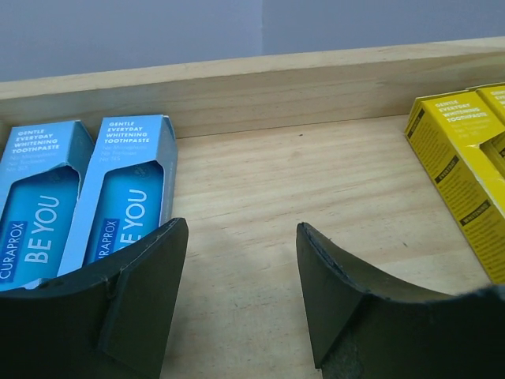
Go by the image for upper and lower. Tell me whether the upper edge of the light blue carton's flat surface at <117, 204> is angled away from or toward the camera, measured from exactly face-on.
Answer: Away from the camera
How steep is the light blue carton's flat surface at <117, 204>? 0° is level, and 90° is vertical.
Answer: 19°
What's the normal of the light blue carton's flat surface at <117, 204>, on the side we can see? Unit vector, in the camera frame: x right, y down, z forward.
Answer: (0.32, -0.49, -0.81)
